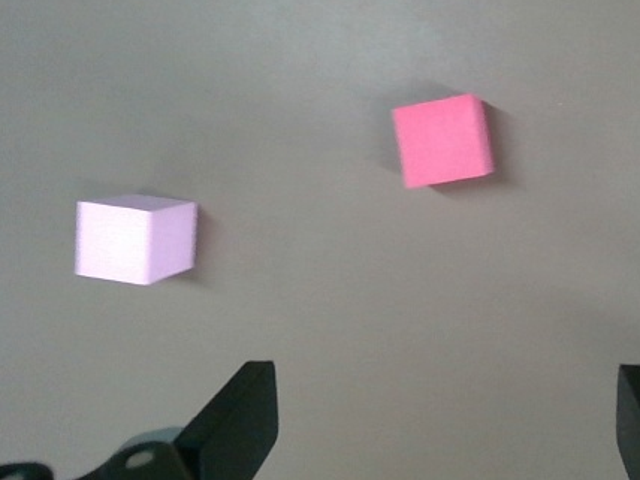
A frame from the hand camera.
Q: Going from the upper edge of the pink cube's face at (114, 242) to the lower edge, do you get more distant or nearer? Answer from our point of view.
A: More distant.
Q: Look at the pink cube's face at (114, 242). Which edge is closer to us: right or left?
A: Right.
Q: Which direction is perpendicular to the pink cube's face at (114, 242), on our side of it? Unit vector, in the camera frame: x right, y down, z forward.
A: (-0.37, 0.17, -0.91)
